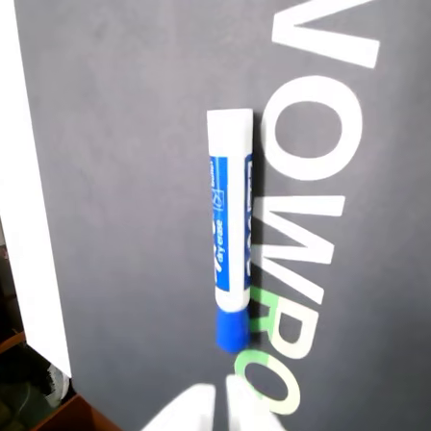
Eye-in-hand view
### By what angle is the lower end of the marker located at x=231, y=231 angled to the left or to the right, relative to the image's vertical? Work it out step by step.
Ends: lower x=233, y=352; upper x=229, y=109
Result: 1° to the right

